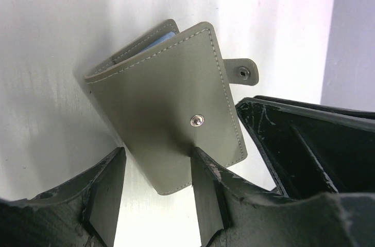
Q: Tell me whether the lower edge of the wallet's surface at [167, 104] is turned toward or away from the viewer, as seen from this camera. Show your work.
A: Normal (right, down, forward): [0.27, 0.49, -0.83]
Result: away from the viewer
